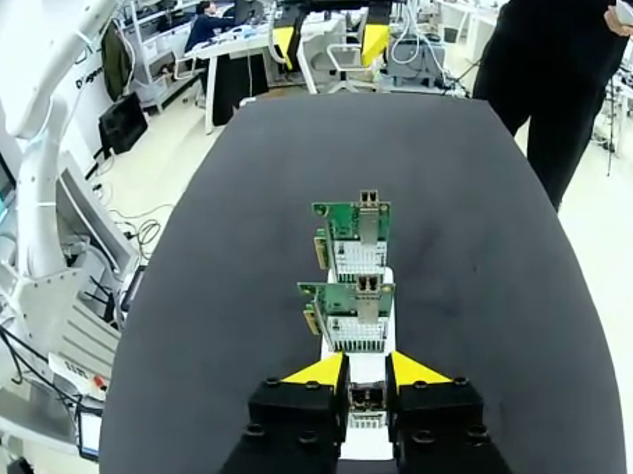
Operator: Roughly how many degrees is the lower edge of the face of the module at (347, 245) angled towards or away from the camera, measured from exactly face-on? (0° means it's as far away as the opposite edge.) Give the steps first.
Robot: Normal (right, down, forward): x=-0.17, y=0.73, z=-0.66
Result: Away from the camera by 49°.
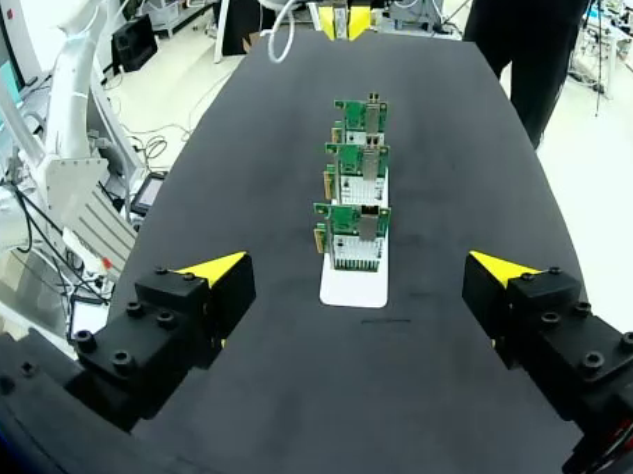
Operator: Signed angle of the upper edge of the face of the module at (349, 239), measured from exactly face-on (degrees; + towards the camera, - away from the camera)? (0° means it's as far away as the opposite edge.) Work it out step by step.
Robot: Normal (right, down, forward): x=-0.15, y=0.85, z=-0.50
Result: 60
